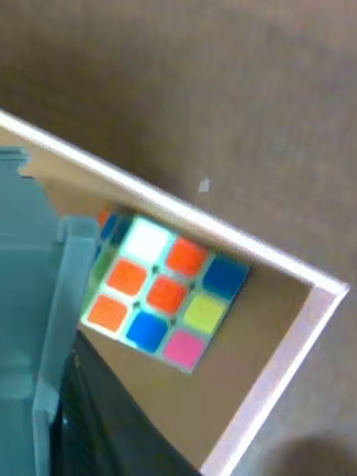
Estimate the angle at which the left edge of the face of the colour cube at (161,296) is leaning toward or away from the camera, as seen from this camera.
21° toward the camera
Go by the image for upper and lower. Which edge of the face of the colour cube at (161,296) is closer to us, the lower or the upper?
the upper edge
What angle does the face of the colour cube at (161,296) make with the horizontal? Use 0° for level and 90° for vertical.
3°
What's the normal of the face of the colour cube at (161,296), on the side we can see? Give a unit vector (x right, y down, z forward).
(0.38, 0.09, -0.92)
